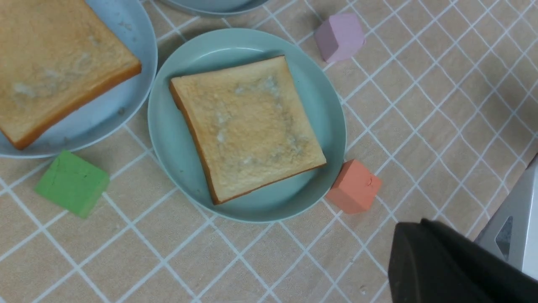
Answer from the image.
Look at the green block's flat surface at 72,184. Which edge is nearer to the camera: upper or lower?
The lower edge
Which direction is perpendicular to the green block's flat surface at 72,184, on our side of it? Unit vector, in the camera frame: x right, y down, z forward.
(0.32, -0.26, -0.91)
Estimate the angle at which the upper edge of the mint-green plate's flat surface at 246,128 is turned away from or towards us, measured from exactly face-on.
Away from us by 20°
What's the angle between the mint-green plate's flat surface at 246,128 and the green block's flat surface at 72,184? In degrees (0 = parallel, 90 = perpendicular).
1°
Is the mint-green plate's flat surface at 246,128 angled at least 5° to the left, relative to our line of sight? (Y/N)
N
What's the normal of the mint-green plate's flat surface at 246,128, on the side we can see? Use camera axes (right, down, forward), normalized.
(0.31, -0.27, -0.91)
